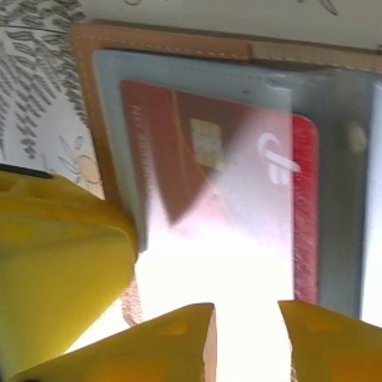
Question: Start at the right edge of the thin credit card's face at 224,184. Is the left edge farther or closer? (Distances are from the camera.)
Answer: Farther

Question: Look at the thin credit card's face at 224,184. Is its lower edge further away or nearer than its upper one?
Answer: Further away

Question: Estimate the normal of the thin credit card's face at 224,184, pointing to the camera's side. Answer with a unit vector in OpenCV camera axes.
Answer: [-0.66, 0.44, -0.61]

